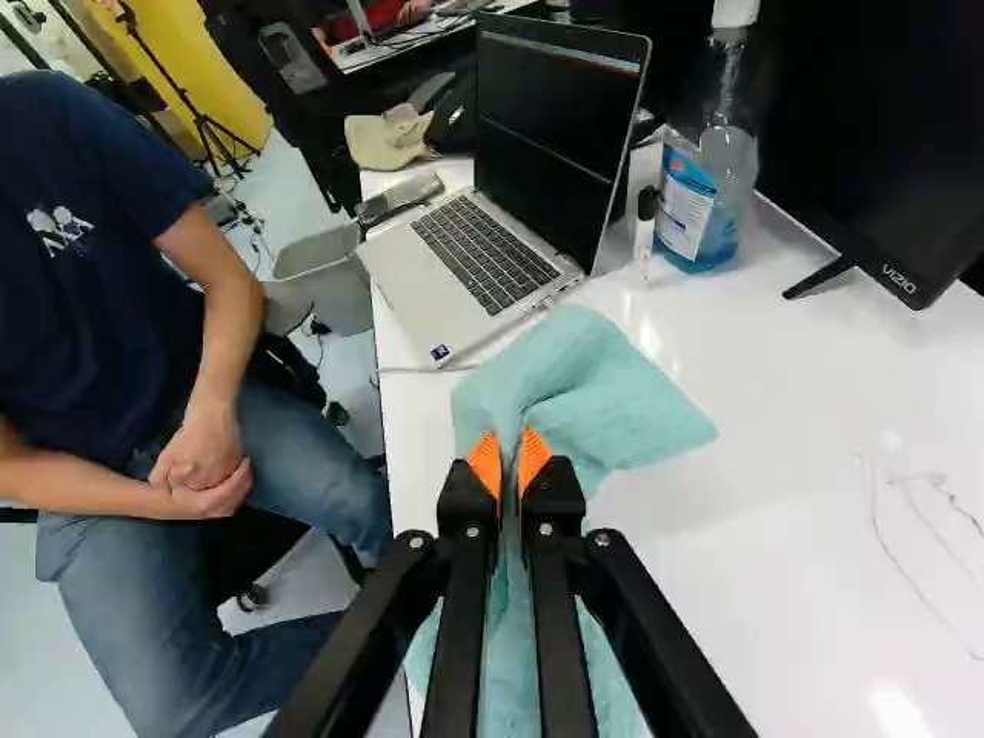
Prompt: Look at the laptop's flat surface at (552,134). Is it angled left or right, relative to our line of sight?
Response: Left.

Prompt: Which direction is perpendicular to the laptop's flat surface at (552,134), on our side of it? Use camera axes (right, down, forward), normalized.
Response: (-0.87, 0.30, -0.39)

